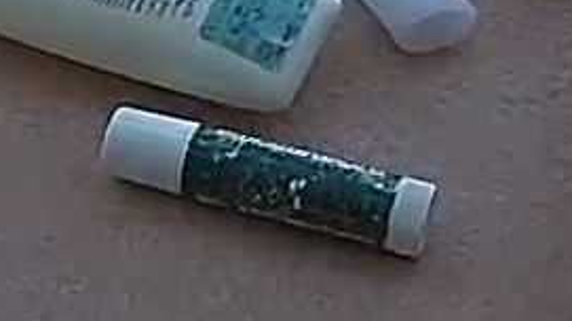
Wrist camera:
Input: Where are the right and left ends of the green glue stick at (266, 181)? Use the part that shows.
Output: (429, 227) and (103, 136)
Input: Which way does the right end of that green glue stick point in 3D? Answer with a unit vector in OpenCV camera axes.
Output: x=0.95, y=0.26, z=-0.18
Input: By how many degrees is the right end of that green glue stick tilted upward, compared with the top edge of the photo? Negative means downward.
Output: -16
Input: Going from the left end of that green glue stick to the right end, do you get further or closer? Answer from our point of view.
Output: Closer.
